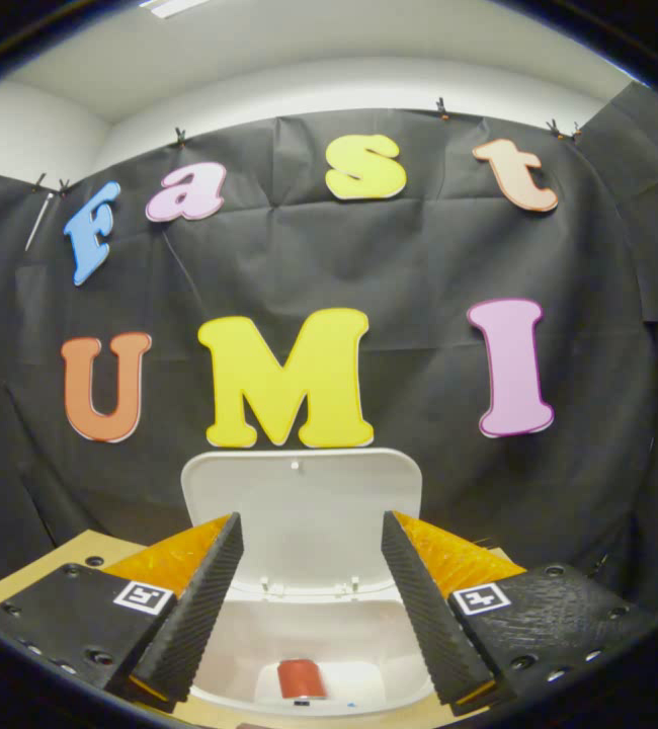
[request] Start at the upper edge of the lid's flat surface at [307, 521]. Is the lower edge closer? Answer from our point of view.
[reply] No
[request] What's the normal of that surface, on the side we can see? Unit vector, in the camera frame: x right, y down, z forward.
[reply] x=0.00, y=0.11, z=-0.99
